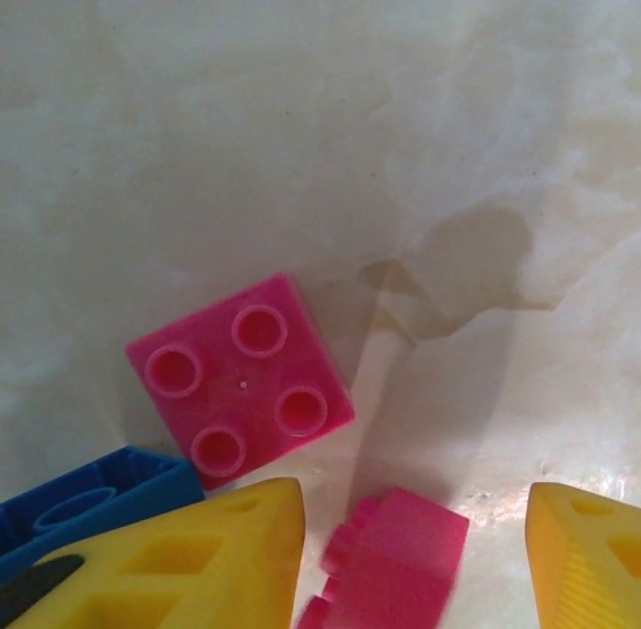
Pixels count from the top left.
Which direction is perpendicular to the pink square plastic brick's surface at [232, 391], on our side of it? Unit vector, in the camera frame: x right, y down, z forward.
(-0.03, 0.12, -0.99)
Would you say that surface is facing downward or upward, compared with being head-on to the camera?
down
